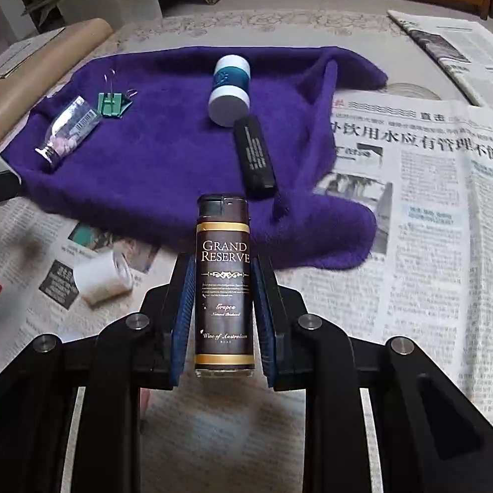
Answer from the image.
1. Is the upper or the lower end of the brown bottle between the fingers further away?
The upper end
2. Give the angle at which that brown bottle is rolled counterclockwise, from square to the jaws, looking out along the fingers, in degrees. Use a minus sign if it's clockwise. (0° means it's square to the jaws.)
4
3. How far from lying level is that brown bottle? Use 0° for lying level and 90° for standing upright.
14 deg
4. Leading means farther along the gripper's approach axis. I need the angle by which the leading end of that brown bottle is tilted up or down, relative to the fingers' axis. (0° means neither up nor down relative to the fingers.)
49 deg up
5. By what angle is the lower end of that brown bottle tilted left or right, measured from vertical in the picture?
3 deg right
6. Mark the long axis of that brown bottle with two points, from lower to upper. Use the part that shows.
(x=228, y=375) and (x=219, y=194)
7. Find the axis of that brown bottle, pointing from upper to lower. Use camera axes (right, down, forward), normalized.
x=0.07, y=0.97, z=-0.25
